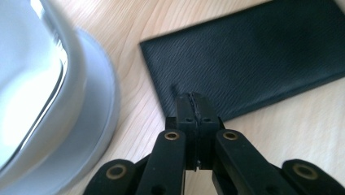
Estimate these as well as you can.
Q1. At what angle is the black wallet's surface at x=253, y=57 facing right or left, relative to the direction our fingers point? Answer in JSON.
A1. {"direction": "left", "degrees": 3}

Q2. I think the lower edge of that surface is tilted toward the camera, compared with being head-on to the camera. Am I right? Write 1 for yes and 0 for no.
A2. 1

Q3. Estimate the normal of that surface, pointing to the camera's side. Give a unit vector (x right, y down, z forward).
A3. [-0.05, -0.29, -0.96]

